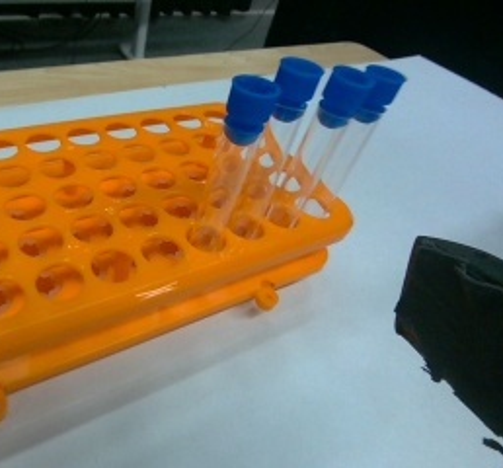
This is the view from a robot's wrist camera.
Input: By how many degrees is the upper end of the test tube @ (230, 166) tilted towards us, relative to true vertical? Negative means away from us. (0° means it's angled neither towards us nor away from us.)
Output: 8
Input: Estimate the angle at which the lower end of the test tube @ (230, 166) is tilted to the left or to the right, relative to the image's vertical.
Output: Left by 18°.
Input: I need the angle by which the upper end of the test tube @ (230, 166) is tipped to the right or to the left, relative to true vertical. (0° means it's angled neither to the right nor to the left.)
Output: Left by 1°.
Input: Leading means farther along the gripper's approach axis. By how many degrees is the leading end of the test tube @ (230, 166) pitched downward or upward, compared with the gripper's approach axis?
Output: Down by 54°.
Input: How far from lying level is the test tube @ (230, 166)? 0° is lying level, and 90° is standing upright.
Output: 82°.
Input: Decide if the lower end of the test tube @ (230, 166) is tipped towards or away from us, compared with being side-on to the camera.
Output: Away.
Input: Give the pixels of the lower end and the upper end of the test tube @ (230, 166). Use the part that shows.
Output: (203, 249) and (260, 77)
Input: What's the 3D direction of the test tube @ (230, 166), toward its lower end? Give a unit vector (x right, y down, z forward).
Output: (-0.27, 0.60, 0.75)
